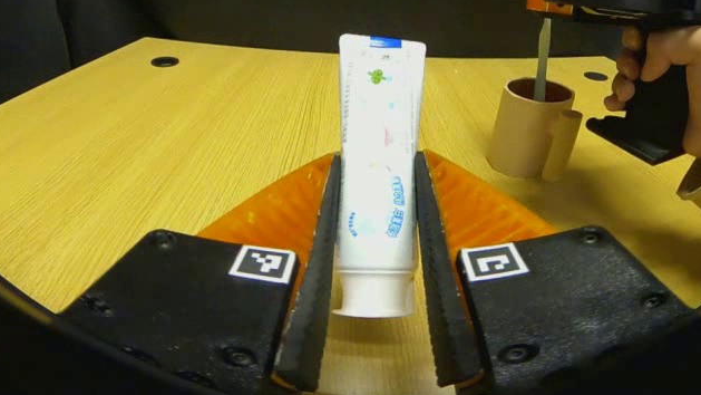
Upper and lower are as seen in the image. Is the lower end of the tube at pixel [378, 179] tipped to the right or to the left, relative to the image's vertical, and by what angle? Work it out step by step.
Ends: lower [371, 317]; upper [384, 35]
Result: to the left by 3°

